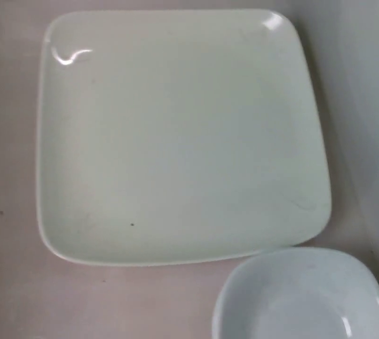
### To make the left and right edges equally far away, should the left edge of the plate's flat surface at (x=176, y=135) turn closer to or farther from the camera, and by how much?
Turn it 5° closer to the camera.

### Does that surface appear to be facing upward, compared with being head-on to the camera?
Yes.

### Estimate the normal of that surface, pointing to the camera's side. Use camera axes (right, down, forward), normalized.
[-0.05, -0.32, -0.95]

